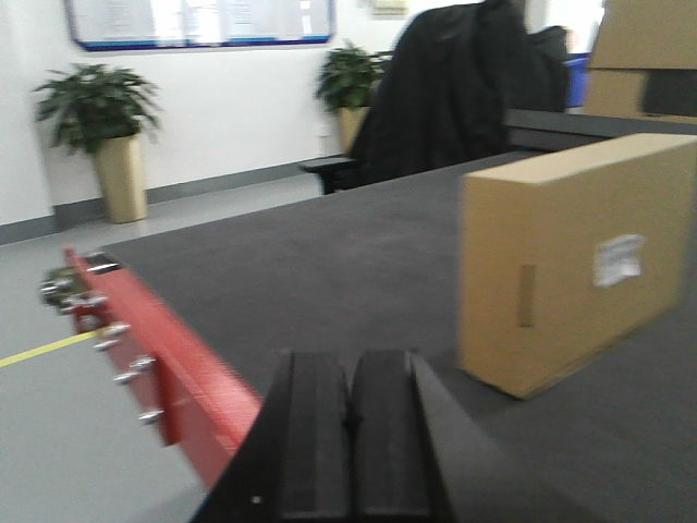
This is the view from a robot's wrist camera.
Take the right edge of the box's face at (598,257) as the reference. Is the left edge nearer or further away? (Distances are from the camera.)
nearer
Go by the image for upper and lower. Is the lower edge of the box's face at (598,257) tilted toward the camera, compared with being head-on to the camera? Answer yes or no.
no
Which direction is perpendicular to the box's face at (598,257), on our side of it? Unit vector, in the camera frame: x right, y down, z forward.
(0.62, 0.31, -0.73)
